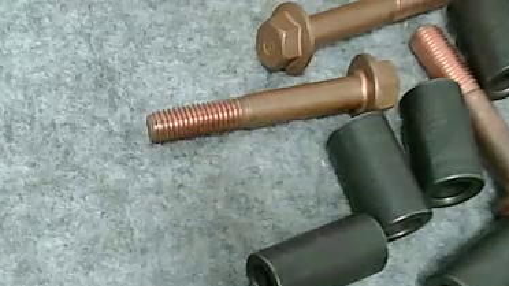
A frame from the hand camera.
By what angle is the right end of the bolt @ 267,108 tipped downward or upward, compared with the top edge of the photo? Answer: 10° upward
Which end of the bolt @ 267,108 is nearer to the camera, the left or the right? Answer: the left end
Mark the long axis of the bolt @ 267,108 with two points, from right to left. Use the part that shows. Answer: 399,83 and 147,130
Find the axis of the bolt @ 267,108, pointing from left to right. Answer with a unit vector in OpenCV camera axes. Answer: x=0.95, y=-0.15, z=0.27
